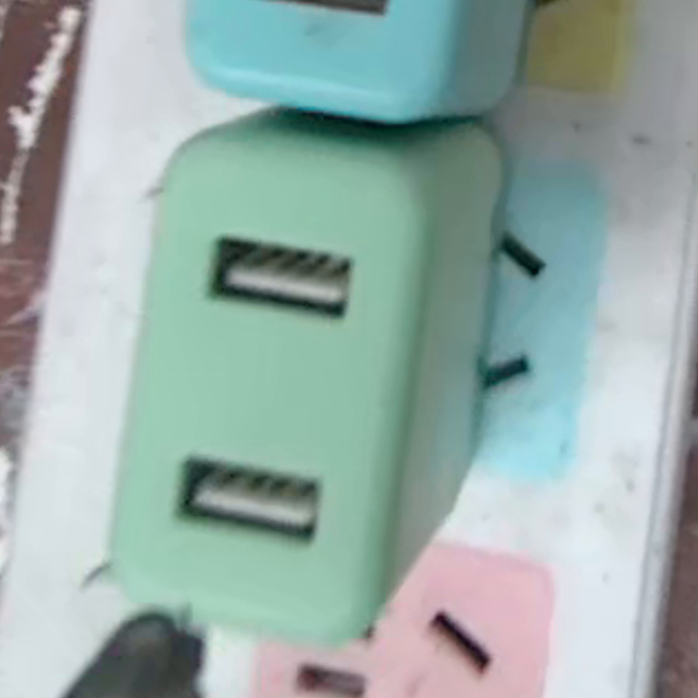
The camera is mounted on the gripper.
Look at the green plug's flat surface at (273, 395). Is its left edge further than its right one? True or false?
True
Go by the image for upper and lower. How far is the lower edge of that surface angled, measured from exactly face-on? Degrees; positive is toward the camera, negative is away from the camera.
-13
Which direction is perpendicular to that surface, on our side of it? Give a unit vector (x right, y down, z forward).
(-0.24, 0.19, -0.95)
